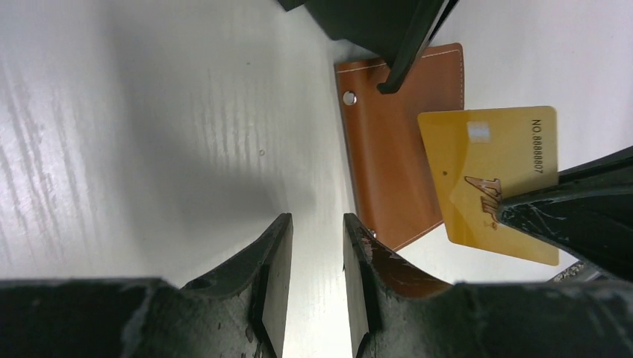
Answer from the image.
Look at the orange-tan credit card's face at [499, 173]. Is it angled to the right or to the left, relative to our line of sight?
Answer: Left
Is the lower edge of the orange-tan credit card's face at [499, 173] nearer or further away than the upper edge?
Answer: Further away
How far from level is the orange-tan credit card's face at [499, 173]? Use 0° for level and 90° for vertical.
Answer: 77°
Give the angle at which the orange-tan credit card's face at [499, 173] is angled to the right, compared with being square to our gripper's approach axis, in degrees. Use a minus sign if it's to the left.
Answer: -39
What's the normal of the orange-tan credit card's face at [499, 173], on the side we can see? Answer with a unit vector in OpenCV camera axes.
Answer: (-0.64, 0.56, -0.53)
